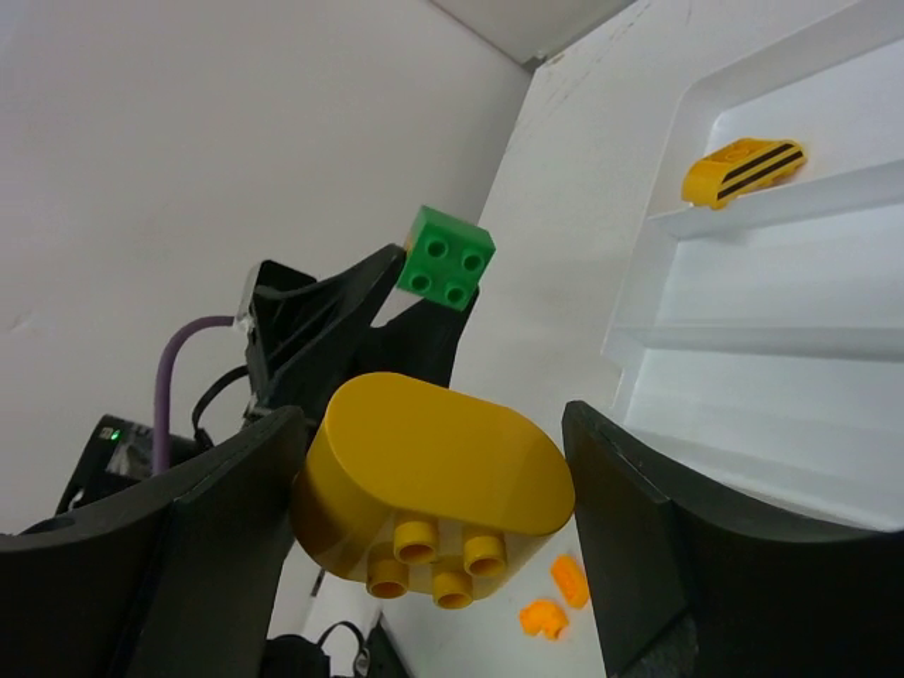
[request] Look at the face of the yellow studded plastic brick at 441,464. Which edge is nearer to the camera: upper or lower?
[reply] The lower edge.
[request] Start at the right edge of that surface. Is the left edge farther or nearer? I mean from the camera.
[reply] Nearer.
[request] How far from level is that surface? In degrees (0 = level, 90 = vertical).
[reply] 81°.
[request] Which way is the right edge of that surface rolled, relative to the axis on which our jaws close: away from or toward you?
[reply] Away.
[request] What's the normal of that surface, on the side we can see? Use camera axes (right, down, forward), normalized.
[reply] x=0.38, y=-0.72, z=-0.59
